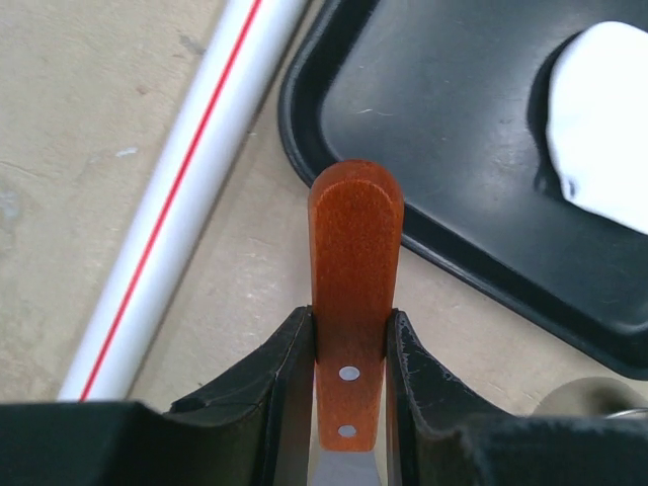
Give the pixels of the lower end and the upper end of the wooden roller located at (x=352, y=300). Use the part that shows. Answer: (x=350, y=451) and (x=354, y=160)
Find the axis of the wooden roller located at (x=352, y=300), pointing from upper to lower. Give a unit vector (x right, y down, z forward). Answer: x=0.02, y=0.86, z=0.51
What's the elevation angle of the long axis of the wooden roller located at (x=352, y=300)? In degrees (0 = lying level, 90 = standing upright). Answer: 18°
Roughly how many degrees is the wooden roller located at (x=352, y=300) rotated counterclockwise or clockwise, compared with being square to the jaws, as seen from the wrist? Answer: 2° clockwise
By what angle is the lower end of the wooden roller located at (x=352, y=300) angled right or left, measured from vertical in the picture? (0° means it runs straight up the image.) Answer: 1° left
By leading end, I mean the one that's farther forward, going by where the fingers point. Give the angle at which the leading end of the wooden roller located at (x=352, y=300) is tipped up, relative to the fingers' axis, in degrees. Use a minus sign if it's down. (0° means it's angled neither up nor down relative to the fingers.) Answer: 73
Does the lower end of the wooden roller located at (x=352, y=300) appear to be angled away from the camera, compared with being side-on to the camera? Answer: yes
